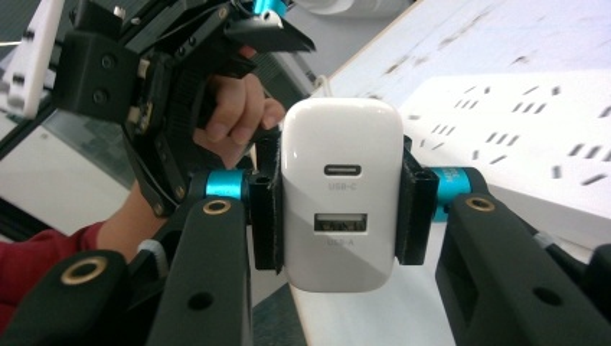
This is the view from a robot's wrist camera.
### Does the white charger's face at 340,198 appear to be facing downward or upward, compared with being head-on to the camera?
downward

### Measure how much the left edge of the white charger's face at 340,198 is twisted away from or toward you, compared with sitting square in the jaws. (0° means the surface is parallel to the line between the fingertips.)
3° away from me

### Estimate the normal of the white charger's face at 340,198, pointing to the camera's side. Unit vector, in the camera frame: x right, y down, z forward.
[-0.05, 0.17, -0.98]

